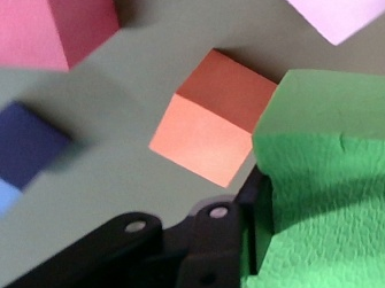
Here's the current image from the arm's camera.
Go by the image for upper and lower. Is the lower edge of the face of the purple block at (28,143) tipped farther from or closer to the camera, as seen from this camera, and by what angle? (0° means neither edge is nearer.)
28 degrees closer to the camera
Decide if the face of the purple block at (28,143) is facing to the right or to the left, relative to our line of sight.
to the right
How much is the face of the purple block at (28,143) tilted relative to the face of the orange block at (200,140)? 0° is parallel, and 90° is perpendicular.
90 degrees
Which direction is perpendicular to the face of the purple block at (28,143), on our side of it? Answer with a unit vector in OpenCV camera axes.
(0.53, -0.44, -0.72)
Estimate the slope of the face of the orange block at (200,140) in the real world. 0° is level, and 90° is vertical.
1 degree
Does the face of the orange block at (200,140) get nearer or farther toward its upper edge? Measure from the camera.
nearer
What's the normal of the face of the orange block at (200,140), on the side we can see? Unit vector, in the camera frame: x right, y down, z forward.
(-0.38, 0.64, -0.66)
